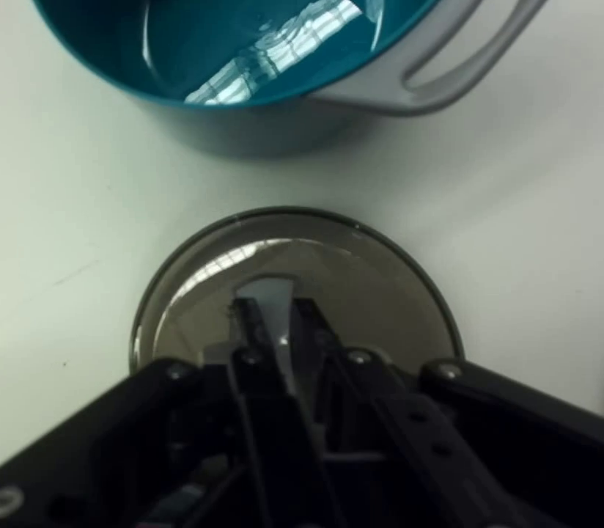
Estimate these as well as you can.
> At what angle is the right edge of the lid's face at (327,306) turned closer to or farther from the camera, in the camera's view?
Farther by 2 degrees
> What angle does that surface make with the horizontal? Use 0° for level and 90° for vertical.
0 degrees
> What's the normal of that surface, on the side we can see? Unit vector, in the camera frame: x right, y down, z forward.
x=0.00, y=-0.04, z=-1.00
